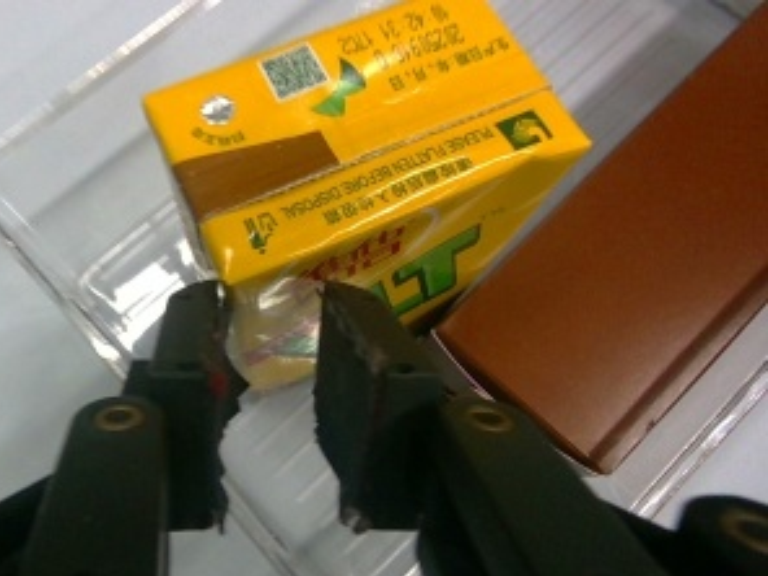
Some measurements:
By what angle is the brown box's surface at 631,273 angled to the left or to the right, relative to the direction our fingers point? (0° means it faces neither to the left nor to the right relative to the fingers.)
Left by 9°.

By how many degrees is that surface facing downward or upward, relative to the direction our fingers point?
Up by 37°.

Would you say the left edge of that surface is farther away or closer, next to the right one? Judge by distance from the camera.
Closer.

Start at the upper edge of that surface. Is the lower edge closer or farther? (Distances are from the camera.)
Closer.

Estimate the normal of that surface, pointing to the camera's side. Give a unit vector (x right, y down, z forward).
(0.15, -0.36, -0.92)

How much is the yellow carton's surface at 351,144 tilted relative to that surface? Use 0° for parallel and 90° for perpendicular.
4°.

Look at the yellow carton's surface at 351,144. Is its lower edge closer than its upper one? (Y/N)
Y

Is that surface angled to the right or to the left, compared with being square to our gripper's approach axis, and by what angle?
Left by 5°.

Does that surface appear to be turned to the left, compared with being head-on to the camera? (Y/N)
N

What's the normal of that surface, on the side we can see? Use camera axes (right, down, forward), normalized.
(0.20, -0.32, -0.93)

